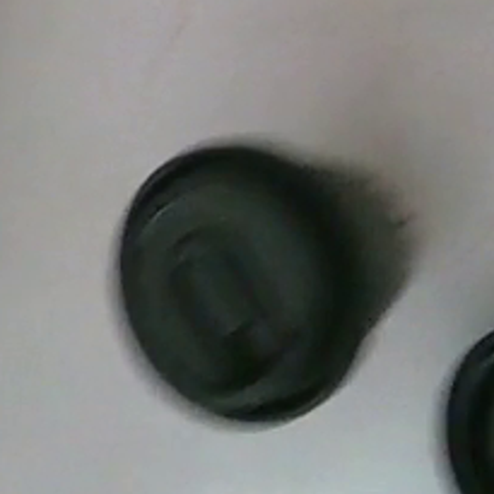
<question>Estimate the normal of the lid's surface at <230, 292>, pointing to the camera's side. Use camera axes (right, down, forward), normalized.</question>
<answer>(-0.45, 0.08, -0.89)</answer>
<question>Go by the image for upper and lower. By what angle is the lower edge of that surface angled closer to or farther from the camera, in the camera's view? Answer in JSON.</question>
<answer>{"direction": "farther", "degrees": 8}</answer>
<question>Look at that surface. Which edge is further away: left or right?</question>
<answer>The left edge</answer>
